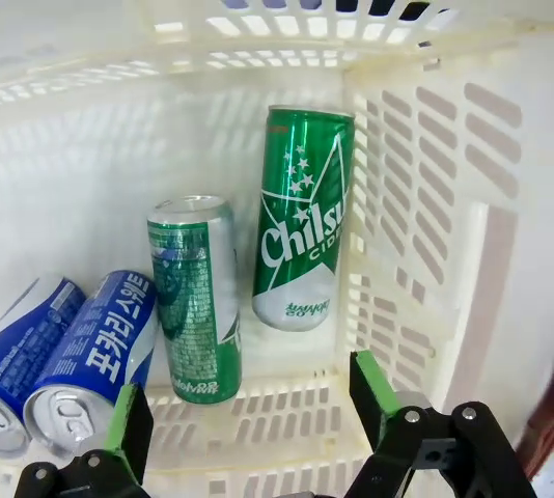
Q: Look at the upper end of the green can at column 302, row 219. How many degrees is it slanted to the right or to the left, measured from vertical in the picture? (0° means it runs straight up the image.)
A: right by 7°
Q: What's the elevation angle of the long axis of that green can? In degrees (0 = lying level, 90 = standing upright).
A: 0°
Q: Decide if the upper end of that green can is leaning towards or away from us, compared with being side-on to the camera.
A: towards
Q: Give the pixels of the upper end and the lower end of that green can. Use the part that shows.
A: column 313, row 108 and column 287, row 330
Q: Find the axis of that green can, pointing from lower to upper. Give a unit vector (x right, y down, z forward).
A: (0.10, -0.94, -0.32)
